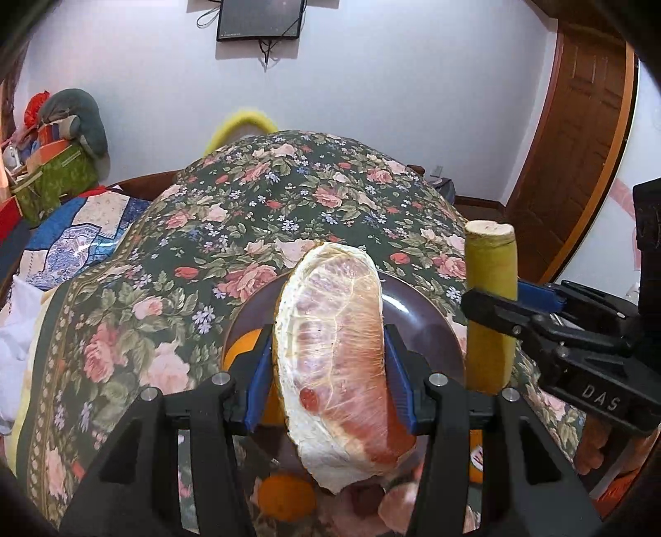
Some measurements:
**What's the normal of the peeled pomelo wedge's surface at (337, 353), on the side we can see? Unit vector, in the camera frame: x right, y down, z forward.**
(0.20, -0.53, -0.83)

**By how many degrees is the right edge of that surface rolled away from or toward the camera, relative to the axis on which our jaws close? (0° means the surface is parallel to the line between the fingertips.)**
Away from the camera by 11 degrees

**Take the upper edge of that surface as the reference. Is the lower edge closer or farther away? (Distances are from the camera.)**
Closer

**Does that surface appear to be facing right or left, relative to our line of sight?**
Right

